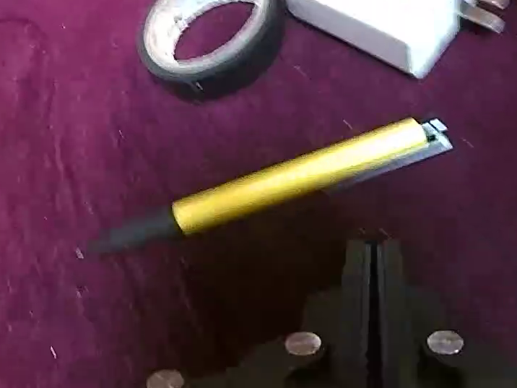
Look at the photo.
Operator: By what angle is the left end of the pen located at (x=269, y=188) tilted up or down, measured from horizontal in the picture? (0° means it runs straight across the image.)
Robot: down by 19 deg
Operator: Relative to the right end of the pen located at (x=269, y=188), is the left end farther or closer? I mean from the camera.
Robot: farther
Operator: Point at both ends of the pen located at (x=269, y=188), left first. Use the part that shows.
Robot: (x=93, y=247) and (x=446, y=126)
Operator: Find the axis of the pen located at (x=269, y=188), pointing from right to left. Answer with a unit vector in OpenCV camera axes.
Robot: x=-0.90, y=0.31, z=0.30
